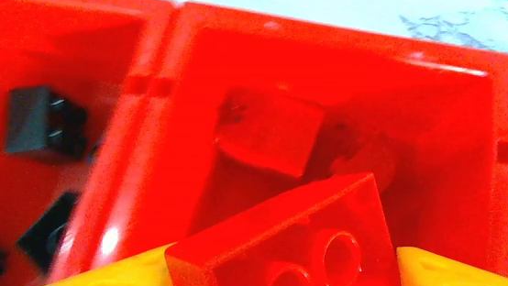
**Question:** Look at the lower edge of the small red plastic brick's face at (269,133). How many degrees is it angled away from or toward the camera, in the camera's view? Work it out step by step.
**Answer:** Normal (right, down, forward): x=-0.18, y=-0.16, z=-0.97
Result: toward the camera by 11°

